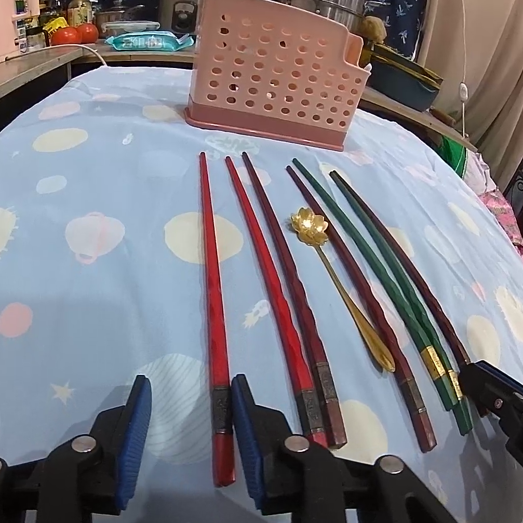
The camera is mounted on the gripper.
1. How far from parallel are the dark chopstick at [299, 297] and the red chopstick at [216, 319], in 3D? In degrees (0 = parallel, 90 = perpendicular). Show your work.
Ends: upper [243, 152]; lower [339, 447]
Axis, lower to upper (right, down, forward): (-0.21, -0.72, 0.66)
Other ends: upper [202, 152]; lower [225, 486]
Other axis, lower to upper: (-0.16, -0.72, 0.68)
Result: 3 degrees
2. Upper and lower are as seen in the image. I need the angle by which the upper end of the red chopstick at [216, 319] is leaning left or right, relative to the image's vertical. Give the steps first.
Ends: upper [202, 152]; lower [225, 486]
Result: left by 4 degrees
